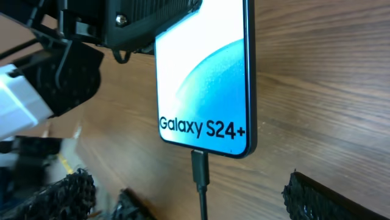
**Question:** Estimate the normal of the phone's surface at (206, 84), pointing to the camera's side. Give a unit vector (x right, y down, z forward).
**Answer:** x=-0.70, y=0.07, z=-0.72

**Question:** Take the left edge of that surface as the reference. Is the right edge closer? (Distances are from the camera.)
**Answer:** Yes.

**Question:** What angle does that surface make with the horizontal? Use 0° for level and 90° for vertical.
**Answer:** 14°.

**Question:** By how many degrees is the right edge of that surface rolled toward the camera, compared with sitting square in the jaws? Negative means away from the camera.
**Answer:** 44

